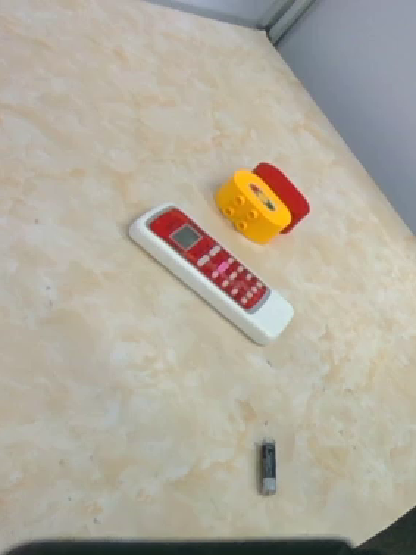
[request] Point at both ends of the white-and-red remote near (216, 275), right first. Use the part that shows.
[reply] (281, 331) and (143, 214)
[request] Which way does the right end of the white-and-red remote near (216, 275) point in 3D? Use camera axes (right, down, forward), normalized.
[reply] [0.73, 0.68, -0.04]
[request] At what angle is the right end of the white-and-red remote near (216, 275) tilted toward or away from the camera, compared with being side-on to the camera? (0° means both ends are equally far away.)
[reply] 2° toward
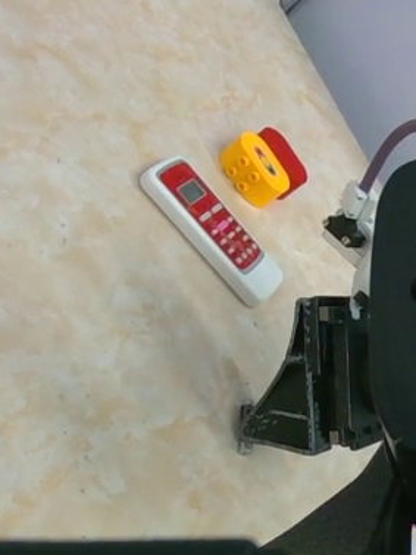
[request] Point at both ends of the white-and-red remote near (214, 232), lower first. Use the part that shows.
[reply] (269, 295) and (154, 164)
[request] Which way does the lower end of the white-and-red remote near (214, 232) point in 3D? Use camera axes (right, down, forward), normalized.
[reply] [0.65, 0.76, 0.02]
